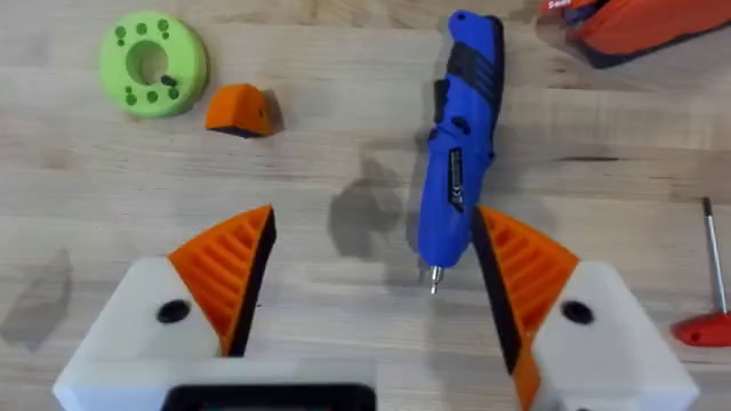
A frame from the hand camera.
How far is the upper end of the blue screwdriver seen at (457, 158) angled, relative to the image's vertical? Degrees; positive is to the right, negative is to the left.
11
